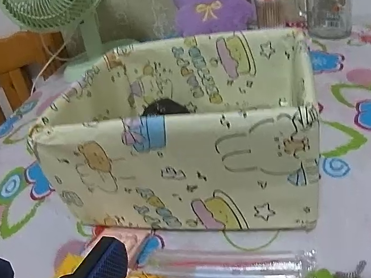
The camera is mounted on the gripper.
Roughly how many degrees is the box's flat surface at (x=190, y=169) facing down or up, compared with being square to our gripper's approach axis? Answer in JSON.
{"direction": "down", "degrees": 23}

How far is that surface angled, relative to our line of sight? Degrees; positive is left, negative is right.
15

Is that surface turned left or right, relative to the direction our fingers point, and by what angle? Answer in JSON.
{"direction": "left", "degrees": 2}

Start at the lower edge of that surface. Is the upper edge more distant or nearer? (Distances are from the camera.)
nearer

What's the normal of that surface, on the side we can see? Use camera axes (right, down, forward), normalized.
(-0.21, 0.60, -0.77)

